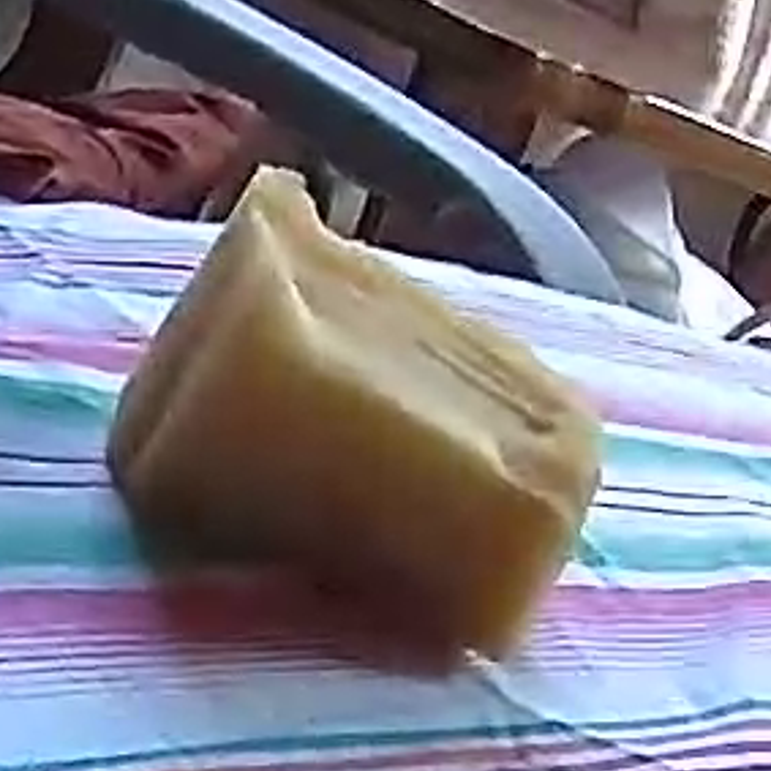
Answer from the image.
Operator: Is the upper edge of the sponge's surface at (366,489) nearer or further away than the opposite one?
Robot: Nearer.
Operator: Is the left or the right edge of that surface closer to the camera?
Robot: The right edge.
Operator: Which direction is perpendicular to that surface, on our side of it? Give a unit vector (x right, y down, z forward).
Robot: [-0.17, 0.44, -0.88]
